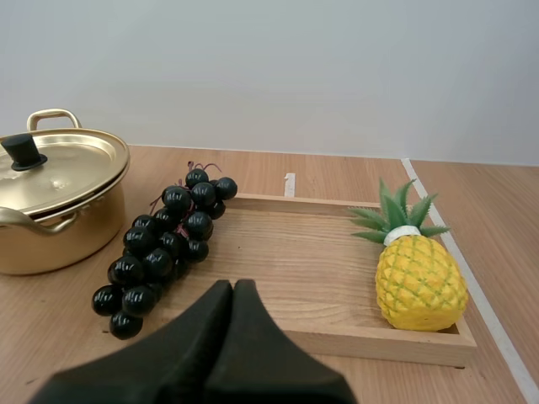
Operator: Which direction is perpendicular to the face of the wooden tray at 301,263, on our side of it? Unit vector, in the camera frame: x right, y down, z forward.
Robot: [0.01, -0.81, -0.58]
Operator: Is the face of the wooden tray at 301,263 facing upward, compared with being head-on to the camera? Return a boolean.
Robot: True
